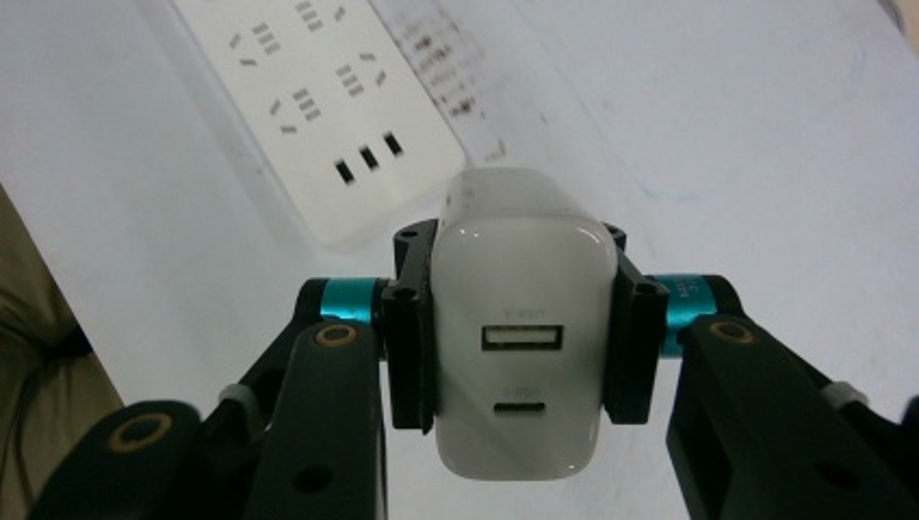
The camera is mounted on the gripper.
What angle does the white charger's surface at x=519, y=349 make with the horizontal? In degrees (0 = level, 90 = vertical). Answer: 24°
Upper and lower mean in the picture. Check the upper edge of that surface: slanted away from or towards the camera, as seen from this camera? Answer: towards
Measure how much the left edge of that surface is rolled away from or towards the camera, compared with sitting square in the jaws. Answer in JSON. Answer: {"direction": "away", "degrees": 1}
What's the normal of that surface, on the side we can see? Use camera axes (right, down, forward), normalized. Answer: x=-0.01, y=0.30, z=-0.95
